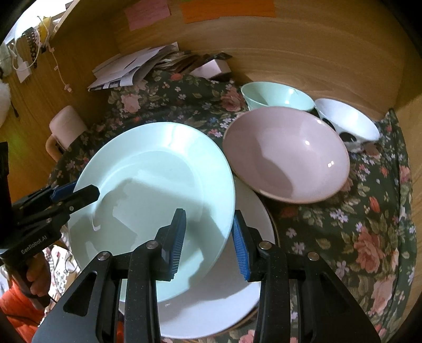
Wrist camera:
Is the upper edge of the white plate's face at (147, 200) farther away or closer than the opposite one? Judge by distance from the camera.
farther away
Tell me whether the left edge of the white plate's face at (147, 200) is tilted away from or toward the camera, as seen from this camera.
away
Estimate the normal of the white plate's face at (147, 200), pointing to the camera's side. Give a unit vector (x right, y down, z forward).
[-0.16, -0.50, -0.85]
